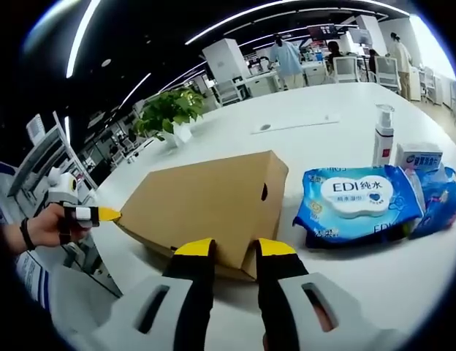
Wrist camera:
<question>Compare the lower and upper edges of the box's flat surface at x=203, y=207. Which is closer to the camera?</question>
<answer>Lower</answer>
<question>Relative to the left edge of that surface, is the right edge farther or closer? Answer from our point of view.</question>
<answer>Closer</answer>
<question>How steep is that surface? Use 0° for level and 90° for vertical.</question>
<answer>5°</answer>
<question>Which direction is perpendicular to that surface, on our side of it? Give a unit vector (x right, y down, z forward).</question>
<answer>x=-0.43, y=-0.67, z=-0.60</answer>
